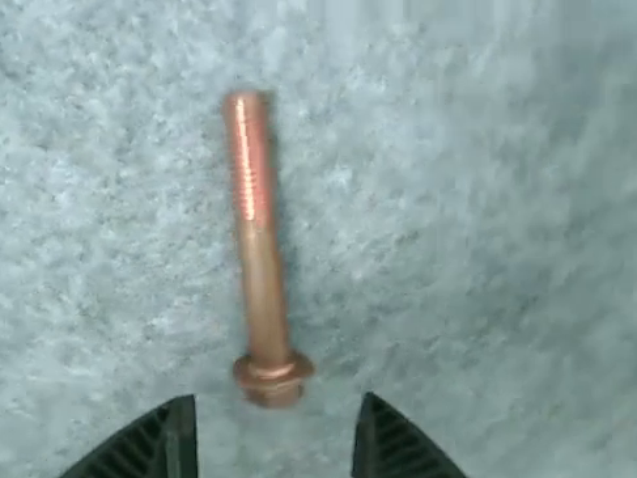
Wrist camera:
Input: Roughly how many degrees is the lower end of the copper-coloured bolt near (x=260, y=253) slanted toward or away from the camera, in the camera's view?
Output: Away by 19 degrees
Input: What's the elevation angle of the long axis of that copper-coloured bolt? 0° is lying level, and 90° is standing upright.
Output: 2 degrees
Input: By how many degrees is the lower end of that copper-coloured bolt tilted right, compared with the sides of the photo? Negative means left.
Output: 6
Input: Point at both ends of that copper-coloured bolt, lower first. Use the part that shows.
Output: (x=277, y=407) and (x=242, y=90)
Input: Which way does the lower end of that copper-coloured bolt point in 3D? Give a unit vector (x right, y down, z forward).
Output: [0.07, 0.95, 0.29]
